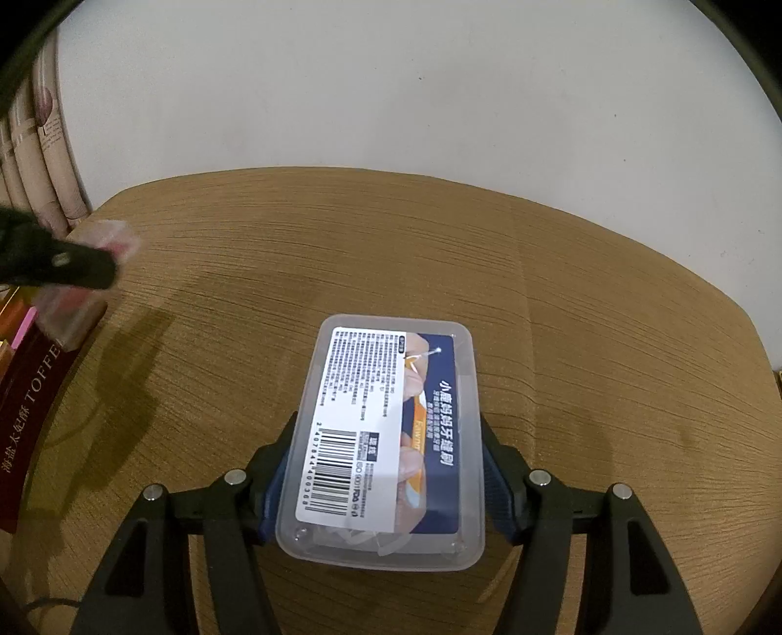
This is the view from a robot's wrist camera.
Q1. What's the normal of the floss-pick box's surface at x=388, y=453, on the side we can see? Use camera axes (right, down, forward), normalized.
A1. [0.04, -0.60, -0.80]

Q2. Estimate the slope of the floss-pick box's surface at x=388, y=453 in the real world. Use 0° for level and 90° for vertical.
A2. 5°

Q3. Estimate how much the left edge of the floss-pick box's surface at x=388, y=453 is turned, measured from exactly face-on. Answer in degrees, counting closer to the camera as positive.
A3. 2

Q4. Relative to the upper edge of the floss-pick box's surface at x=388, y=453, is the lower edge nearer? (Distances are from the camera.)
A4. Yes

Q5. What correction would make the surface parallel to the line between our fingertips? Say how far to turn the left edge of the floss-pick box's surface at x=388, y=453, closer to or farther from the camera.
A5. Turn it 2° farther from the camera

